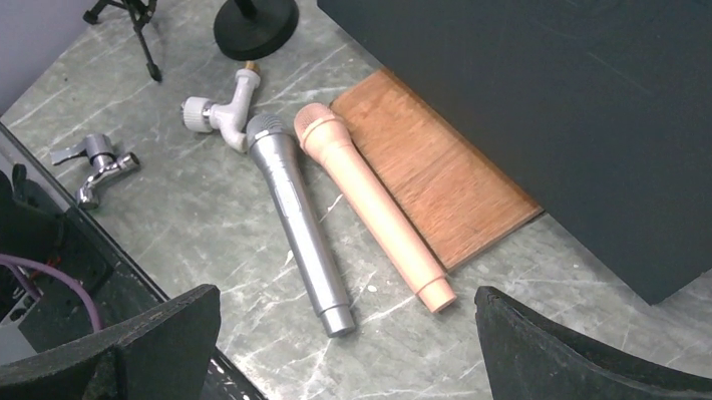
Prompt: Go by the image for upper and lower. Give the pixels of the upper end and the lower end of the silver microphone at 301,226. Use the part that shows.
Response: 259,114 and 342,334

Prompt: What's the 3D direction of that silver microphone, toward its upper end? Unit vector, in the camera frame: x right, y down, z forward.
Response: (-0.36, -0.84, 0.40)

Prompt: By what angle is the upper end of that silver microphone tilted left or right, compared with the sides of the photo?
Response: left by 21°

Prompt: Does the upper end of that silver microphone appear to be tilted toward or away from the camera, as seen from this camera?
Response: away from the camera

